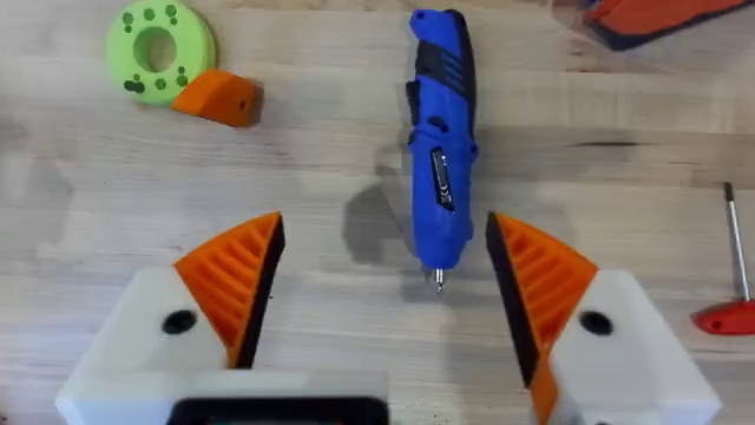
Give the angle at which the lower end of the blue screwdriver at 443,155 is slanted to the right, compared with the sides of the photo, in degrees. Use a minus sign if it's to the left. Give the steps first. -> Ends: lower 441,292; upper 445,8
Result: -1
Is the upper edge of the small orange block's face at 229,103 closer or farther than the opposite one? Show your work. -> Normal (right, down, forward): [0.96, 0.25, -0.10]
Result: closer
